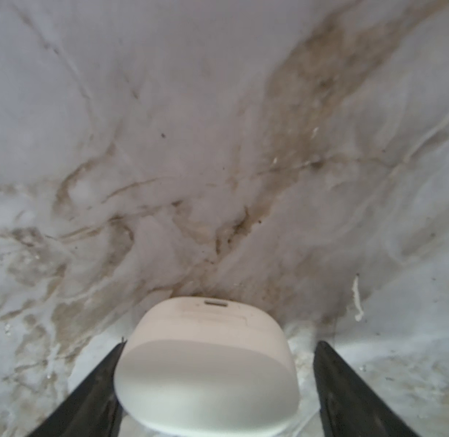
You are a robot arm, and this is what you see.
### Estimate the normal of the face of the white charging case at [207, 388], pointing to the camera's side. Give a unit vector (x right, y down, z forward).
[-0.03, 0.24, -0.97]

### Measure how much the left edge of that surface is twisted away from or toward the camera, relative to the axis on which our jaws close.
Away by 3 degrees

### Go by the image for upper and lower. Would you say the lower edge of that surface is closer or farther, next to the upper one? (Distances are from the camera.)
Farther

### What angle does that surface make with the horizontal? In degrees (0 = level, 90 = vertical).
6 degrees

